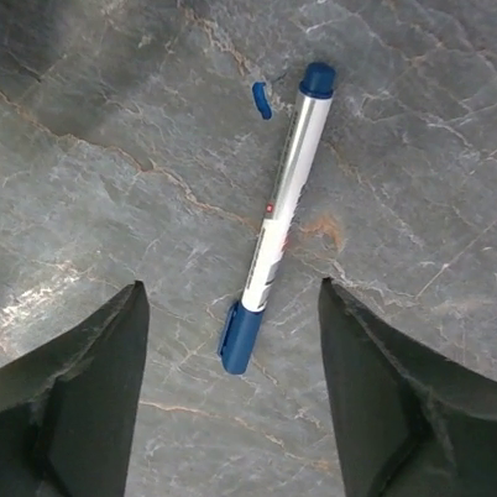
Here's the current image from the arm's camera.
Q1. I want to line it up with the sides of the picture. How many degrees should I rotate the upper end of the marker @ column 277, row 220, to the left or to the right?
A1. turn it 18 deg left

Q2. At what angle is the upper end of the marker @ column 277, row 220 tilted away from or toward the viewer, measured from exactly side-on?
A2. 40 deg toward

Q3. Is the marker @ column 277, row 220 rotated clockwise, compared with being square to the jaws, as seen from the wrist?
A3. yes

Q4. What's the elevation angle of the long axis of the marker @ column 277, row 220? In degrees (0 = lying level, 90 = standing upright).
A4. 1 deg

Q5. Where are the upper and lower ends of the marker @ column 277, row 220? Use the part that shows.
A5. column 328, row 64 and column 228, row 372

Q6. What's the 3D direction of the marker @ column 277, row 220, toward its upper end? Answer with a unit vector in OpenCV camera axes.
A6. (0.22, -0.73, -0.65)

